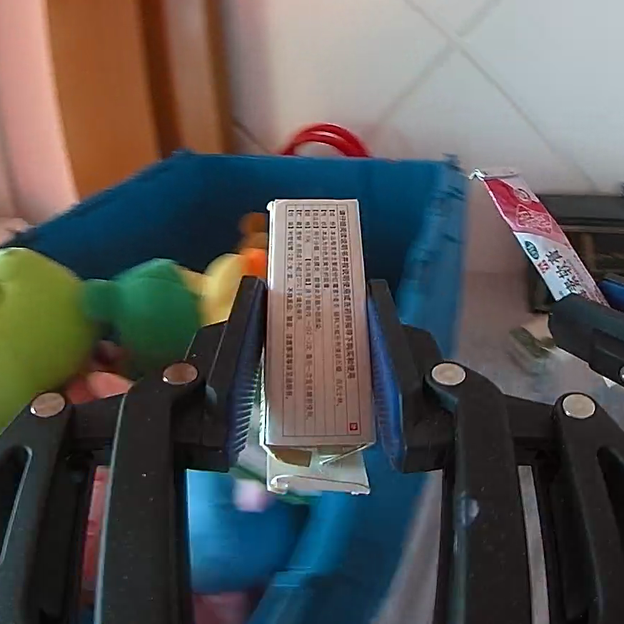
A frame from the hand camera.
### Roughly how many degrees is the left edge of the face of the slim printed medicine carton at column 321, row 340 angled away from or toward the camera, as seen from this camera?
3° away

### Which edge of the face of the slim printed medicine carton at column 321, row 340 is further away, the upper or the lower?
Upper

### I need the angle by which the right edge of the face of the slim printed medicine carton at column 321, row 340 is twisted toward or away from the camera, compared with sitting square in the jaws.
5° toward

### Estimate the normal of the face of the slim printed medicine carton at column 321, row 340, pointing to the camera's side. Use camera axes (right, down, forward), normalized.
x=-0.06, y=-0.42, z=-0.91

